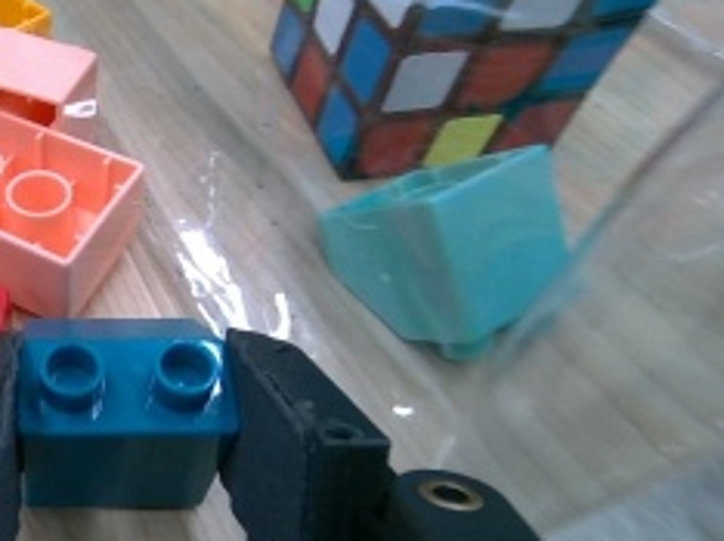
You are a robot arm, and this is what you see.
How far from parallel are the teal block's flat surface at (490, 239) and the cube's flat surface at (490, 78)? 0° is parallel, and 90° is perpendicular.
45°
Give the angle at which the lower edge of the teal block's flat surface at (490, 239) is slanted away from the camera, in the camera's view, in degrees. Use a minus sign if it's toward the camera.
6
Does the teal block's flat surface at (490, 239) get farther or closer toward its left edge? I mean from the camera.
closer
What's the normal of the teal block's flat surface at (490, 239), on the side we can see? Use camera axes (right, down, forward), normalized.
(0.66, 0.09, -0.75)
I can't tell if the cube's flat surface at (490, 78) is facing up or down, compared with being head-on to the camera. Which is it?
down
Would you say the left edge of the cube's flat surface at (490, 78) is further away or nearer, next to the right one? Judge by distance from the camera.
nearer
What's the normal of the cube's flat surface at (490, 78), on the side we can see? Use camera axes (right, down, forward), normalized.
(0.39, 0.76, -0.52)
